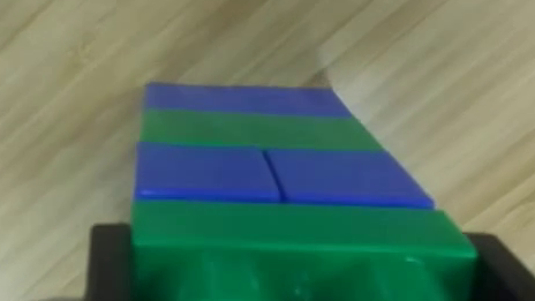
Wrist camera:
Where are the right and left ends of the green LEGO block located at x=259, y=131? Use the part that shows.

x=383, y=136 and x=140, y=126

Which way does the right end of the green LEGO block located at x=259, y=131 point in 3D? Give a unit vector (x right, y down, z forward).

x=1.00, y=0.04, z=0.07

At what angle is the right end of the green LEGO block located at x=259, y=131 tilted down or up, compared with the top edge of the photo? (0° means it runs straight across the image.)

down by 2 degrees

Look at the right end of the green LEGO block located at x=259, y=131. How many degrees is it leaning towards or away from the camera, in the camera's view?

away by 3 degrees

